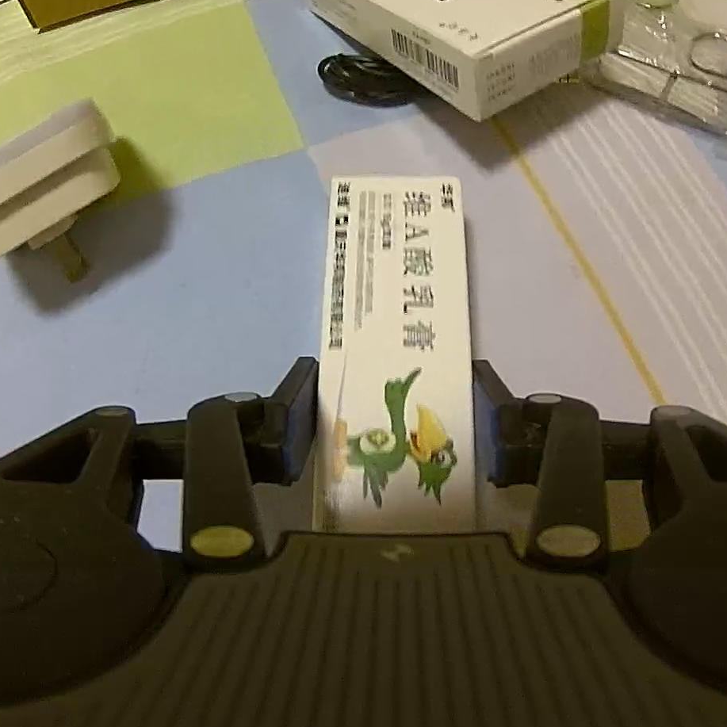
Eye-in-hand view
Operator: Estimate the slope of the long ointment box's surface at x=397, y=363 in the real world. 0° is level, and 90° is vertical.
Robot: 6 degrees
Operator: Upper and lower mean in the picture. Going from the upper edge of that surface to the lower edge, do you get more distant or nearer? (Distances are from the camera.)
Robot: nearer
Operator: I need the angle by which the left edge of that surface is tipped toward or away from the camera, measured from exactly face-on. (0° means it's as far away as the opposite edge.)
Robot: 1 degree away
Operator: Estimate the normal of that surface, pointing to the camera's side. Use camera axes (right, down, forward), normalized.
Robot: [-0.07, -0.38, -0.92]
